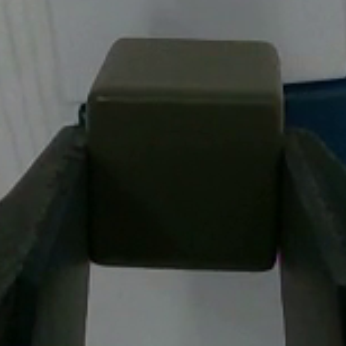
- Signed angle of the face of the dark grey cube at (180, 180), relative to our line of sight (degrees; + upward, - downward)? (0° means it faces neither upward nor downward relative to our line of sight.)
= -22
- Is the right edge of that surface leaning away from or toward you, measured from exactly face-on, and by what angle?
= toward by 7°
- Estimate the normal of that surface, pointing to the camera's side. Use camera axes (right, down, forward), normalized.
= [-0.13, 0.37, -0.92]
